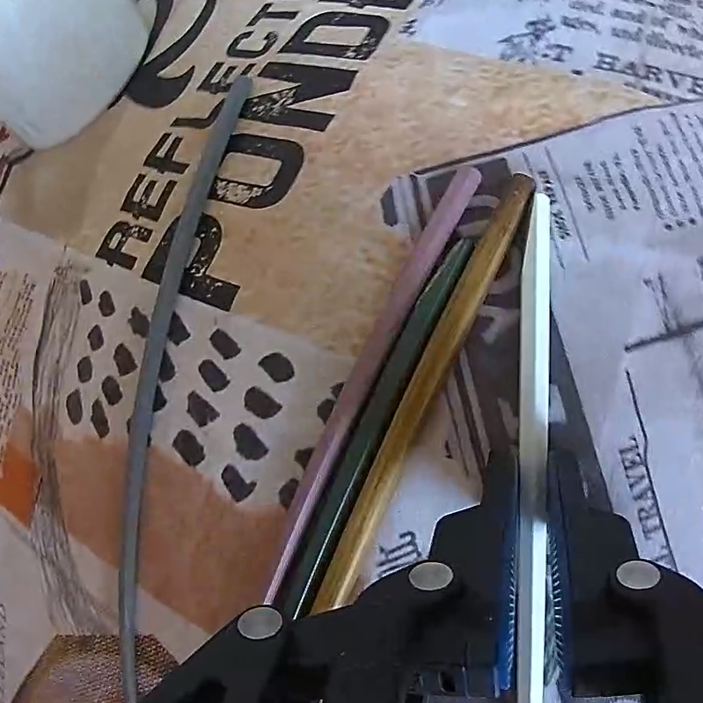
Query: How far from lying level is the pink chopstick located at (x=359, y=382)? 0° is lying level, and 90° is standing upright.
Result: 0°
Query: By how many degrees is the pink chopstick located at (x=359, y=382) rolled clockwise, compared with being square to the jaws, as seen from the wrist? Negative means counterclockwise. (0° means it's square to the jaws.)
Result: 26
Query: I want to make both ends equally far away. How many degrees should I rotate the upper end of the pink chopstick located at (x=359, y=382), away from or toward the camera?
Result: turn it 6° toward the camera
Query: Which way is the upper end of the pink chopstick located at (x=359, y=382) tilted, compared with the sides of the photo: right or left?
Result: right
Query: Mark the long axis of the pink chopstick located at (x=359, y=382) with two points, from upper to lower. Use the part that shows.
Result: (x=472, y=168) and (x=264, y=603)
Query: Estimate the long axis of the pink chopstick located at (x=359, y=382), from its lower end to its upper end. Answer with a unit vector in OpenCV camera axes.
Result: [0.45, -0.88, 0.12]
